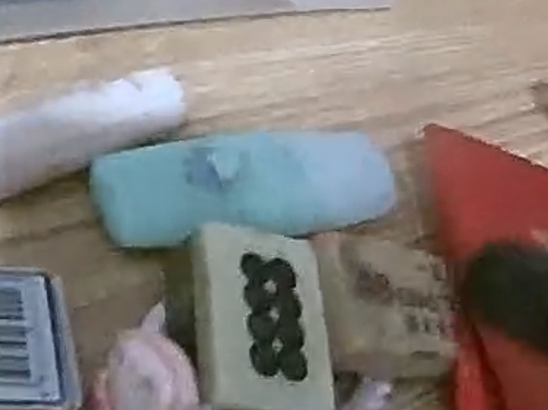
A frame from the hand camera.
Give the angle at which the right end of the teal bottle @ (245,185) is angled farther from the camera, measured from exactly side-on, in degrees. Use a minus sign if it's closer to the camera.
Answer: 34
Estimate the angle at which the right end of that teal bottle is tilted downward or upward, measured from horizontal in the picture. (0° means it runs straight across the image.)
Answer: 4 degrees upward.
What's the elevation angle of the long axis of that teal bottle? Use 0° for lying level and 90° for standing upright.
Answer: 2 degrees.
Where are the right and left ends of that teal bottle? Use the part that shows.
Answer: (399,176) and (90,196)
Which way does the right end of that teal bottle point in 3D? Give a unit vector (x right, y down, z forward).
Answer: (0.82, -0.06, 0.57)
